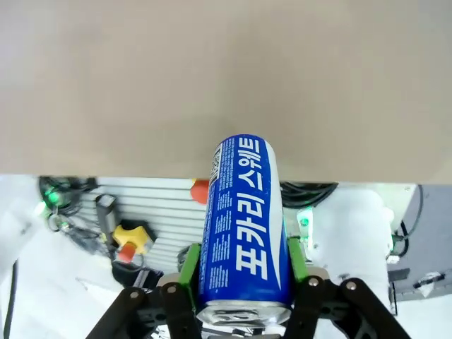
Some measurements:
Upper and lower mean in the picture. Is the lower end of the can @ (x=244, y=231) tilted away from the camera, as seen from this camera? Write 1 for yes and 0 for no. 0
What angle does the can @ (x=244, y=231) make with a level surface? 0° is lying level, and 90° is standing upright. 79 deg
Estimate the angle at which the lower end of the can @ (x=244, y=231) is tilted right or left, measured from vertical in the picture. right by 1 deg
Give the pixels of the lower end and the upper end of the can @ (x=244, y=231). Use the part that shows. (x=244, y=327) and (x=242, y=134)
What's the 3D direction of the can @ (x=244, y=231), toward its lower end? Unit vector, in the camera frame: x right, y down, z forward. (-0.03, 0.74, -0.68)
